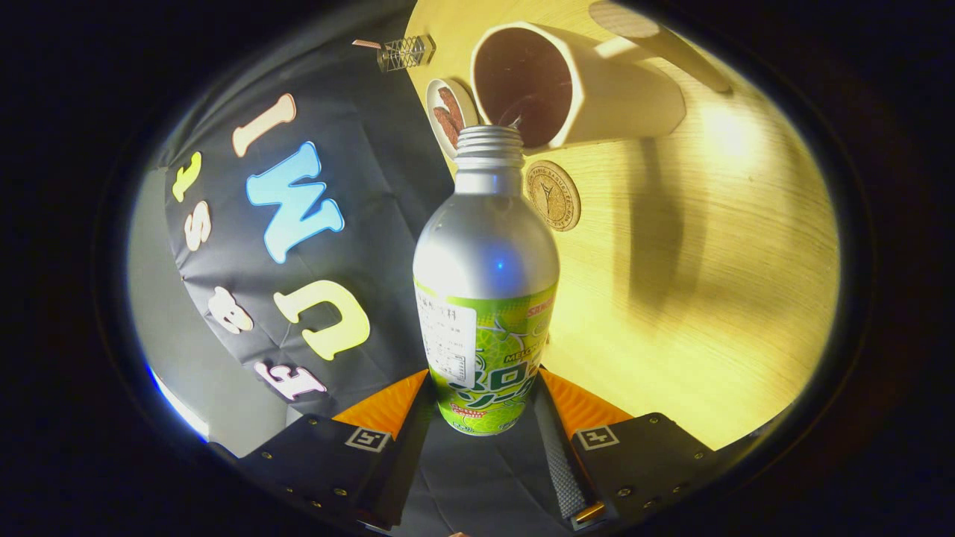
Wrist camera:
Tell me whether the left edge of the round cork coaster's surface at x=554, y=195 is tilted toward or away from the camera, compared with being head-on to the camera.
Away from the camera

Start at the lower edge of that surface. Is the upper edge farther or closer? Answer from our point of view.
Closer

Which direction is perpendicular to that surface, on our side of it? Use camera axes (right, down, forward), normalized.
x=-0.86, y=0.45, z=-0.23

